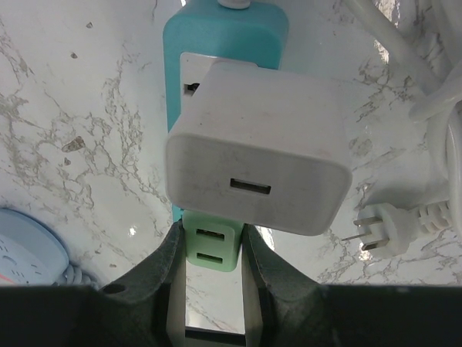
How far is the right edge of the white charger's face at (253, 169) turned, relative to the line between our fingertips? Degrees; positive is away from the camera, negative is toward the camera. -15
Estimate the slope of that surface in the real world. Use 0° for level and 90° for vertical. 5 degrees.
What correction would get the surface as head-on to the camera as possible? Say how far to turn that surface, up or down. Turn it up by 34 degrees.
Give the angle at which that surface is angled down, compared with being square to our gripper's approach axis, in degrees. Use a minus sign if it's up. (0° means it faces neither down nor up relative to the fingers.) -12
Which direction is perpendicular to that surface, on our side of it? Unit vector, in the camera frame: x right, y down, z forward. x=-0.22, y=0.56, z=-0.80
